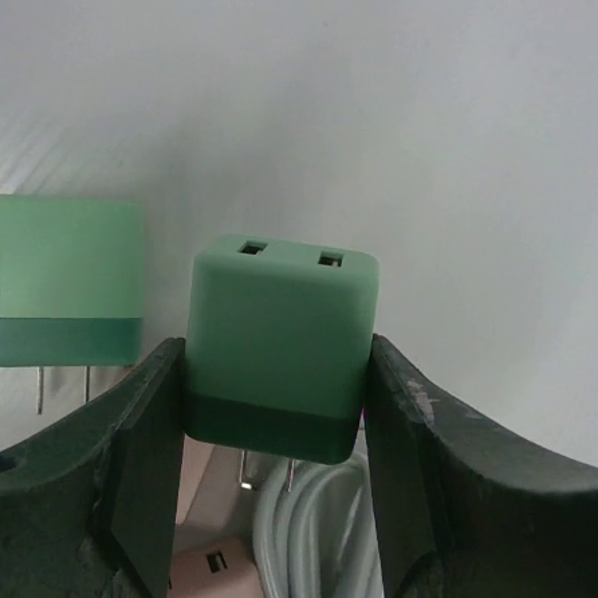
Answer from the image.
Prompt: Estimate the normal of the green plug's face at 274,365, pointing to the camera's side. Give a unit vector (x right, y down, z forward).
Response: [-0.06, 0.26, -0.96]

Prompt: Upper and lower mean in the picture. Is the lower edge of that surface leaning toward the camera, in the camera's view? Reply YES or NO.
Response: NO

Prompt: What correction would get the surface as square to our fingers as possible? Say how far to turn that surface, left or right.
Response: Turn it 7 deg right

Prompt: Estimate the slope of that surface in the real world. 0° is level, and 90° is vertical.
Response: 24 deg

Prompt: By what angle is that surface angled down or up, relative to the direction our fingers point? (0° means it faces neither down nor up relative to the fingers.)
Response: 38 deg up

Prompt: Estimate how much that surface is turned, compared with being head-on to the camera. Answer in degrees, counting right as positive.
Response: -6

